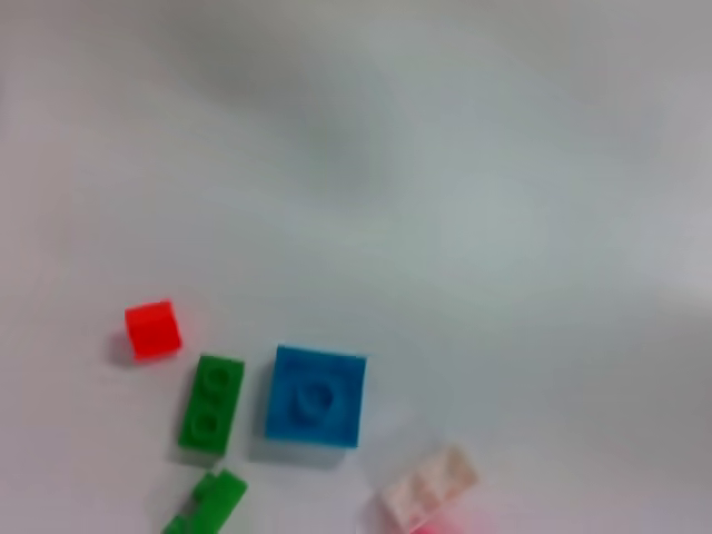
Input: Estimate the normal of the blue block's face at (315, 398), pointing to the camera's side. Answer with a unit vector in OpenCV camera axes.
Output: [0.12, -0.34, -0.93]
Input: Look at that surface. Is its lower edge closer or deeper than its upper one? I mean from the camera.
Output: closer
